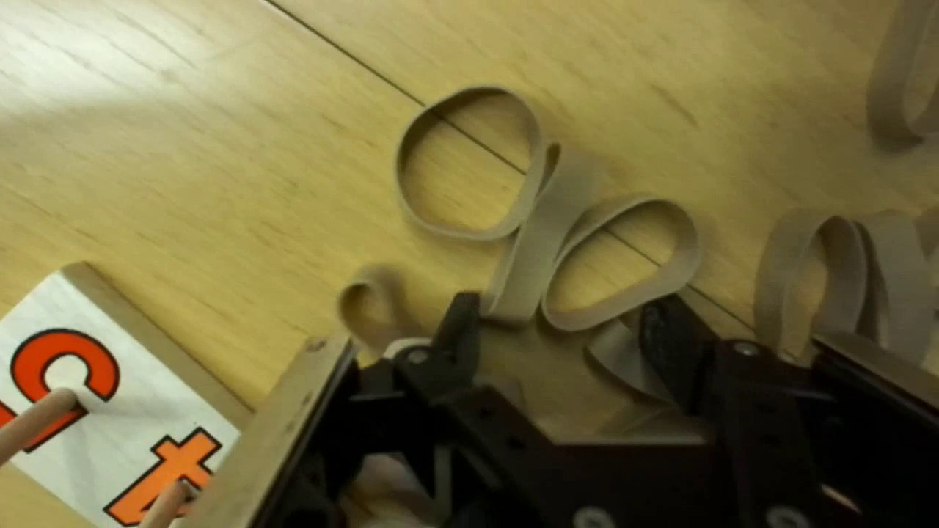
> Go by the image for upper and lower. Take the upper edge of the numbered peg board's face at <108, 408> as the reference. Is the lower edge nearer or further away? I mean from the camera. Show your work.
Normal (right, down, forward): (0.08, 0.24, -0.97)
Result: further away
